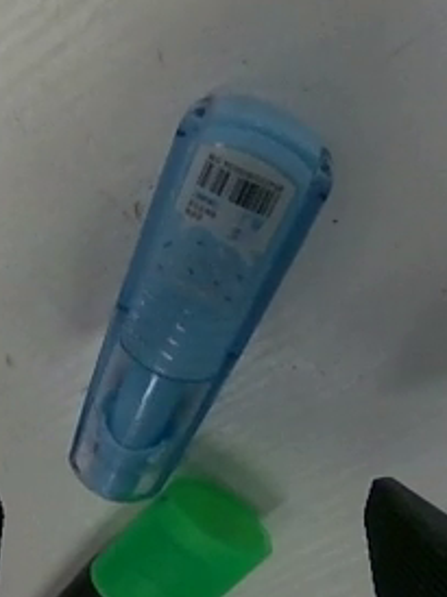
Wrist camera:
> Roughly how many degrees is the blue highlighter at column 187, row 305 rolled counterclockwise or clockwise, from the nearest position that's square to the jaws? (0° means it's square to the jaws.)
Clockwise by 21°.
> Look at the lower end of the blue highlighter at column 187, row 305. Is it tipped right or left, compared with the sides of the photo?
Left.
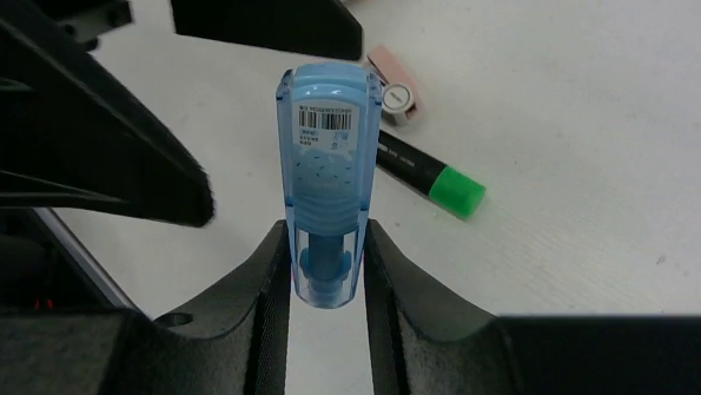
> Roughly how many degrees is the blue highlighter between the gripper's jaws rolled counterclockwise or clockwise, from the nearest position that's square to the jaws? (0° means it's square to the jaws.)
Clockwise by 2°.
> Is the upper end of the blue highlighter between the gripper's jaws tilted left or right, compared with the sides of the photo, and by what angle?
Right by 2°.
